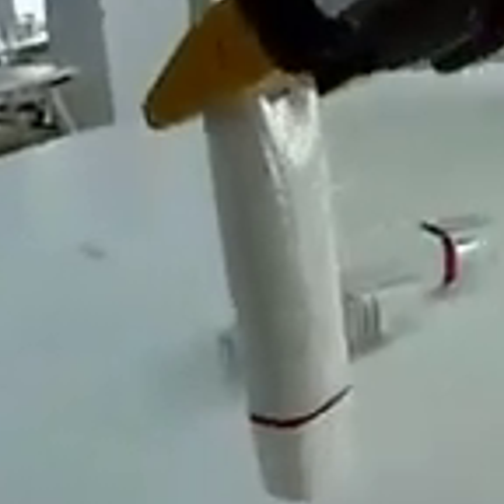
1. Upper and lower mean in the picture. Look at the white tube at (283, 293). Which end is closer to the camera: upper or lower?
upper
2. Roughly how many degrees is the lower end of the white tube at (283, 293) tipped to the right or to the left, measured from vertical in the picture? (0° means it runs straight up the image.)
9° right
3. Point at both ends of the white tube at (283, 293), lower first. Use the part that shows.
(315, 498) and (253, 90)
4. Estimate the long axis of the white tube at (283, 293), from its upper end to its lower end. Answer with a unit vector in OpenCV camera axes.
[0.16, 0.97, 0.21]
